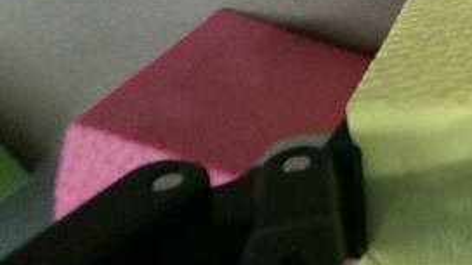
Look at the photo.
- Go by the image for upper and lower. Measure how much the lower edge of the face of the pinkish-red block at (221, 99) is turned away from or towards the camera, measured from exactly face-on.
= Towards the camera by 56°.
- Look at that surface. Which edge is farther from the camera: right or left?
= The right edge.
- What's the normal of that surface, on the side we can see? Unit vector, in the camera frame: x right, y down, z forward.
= (0.10, -0.80, -0.59)
